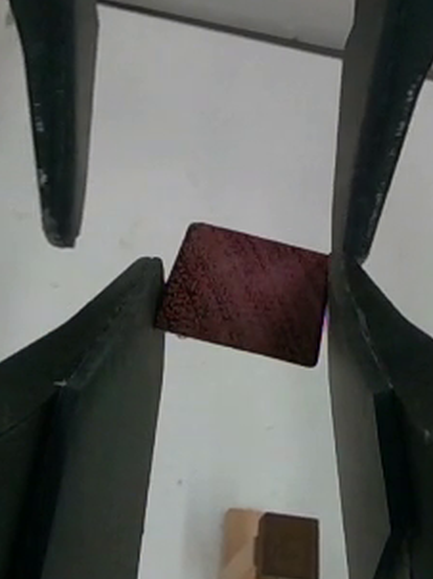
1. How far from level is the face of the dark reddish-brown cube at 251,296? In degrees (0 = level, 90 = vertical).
11 deg
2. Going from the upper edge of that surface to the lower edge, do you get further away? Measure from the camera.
no
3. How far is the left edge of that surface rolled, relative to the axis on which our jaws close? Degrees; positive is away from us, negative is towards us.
-10
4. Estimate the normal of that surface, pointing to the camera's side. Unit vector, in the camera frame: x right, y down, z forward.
[0.11, -0.64, -0.76]
